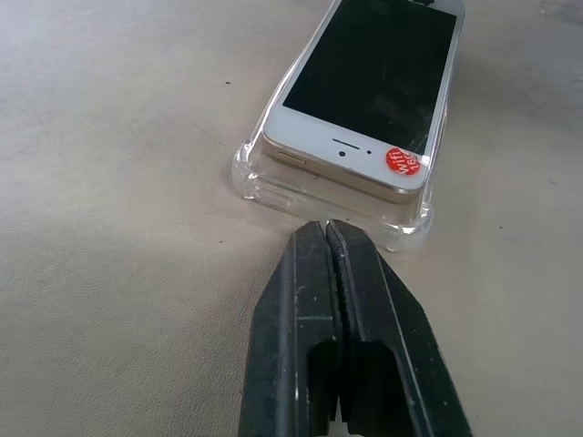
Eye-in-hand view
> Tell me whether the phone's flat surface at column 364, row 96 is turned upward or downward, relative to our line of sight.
upward
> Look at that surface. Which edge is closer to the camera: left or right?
the left edge
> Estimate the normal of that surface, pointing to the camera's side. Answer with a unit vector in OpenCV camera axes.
[0.11, -0.48, -0.87]
